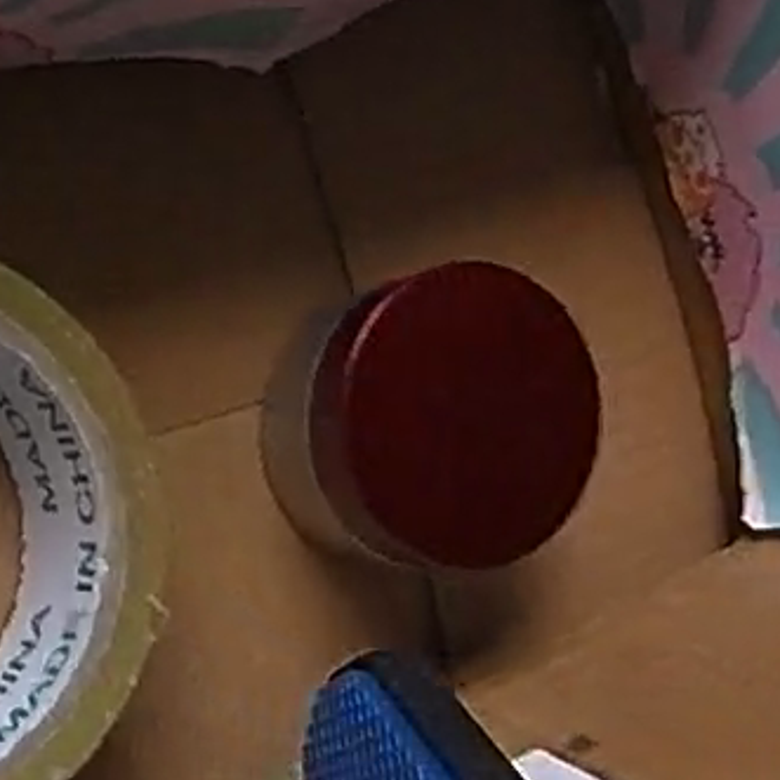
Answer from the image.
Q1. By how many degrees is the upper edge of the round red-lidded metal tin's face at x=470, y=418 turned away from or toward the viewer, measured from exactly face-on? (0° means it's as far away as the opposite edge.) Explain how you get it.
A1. Normal (right, down, forward): (0.43, -0.03, -0.90)
Result: 1 degree away from the viewer

